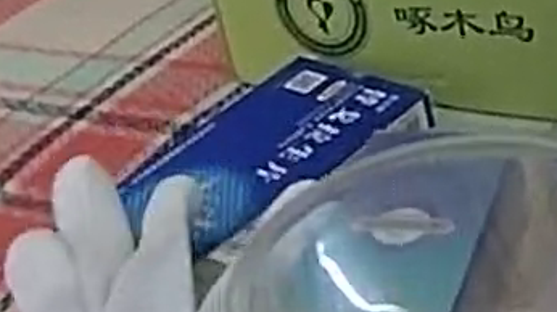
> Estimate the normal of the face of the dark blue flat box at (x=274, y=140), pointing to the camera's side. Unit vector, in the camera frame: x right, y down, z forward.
x=-0.23, y=-0.83, z=-0.52
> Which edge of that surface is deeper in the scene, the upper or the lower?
Upper
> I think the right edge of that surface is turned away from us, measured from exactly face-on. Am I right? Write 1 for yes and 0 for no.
0
